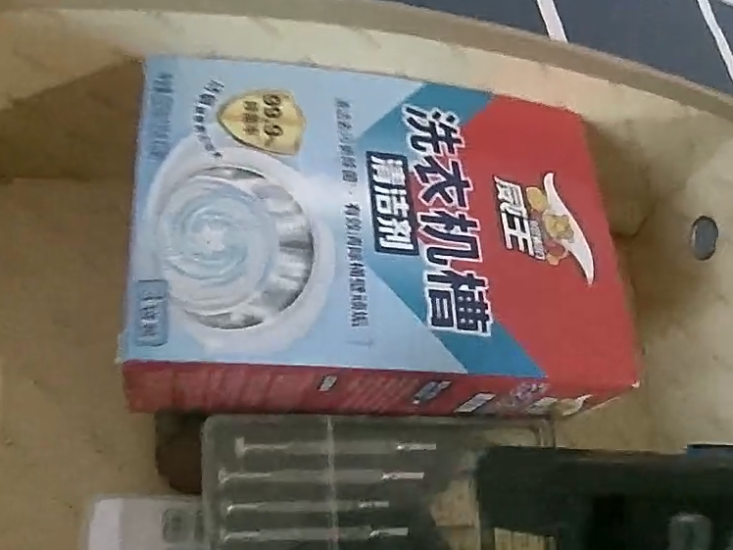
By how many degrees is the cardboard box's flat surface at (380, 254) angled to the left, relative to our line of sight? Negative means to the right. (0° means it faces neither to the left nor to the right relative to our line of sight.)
-19
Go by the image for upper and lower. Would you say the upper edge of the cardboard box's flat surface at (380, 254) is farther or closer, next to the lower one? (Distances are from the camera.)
Farther
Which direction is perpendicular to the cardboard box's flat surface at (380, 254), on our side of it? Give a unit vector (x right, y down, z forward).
x=0.27, y=-0.42, z=-0.87
